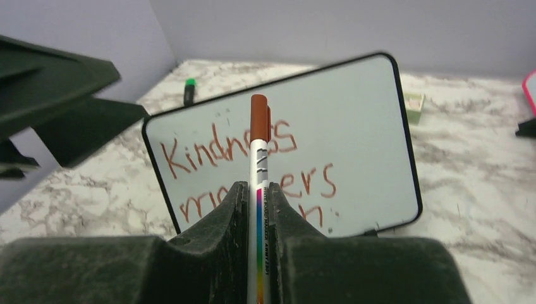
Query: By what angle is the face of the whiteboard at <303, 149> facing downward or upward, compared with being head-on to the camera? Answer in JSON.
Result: {"direction": "down", "degrees": 8}
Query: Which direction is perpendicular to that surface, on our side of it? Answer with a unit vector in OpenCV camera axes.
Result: [-0.01, 0.15, -0.99]
